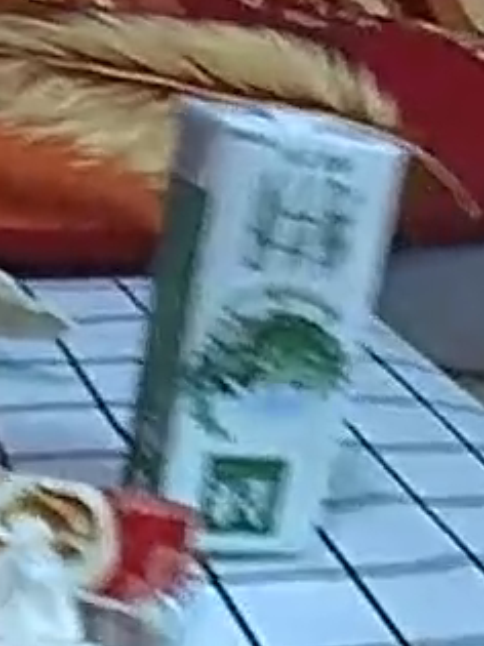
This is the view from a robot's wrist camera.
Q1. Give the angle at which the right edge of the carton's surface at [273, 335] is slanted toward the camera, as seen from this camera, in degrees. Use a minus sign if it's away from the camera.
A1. -23

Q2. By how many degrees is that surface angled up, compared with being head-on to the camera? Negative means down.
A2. -23

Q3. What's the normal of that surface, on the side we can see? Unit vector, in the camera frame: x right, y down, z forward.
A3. x=0.34, y=0.35, z=-0.87

